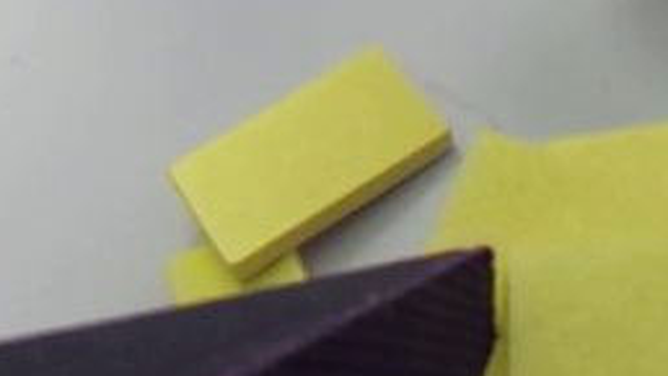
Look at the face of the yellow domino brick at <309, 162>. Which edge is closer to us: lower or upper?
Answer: the lower edge
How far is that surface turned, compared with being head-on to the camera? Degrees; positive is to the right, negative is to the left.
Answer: -13
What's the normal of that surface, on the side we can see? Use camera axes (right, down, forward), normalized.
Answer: (-0.18, -0.44, -0.88)
